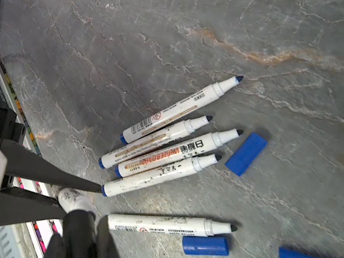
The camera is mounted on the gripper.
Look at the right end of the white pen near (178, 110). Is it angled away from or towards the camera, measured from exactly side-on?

towards

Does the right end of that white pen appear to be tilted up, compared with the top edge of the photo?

yes

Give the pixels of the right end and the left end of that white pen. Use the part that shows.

(242, 76) and (121, 140)

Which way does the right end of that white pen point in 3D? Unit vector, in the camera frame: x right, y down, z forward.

(0.86, -0.44, -0.26)

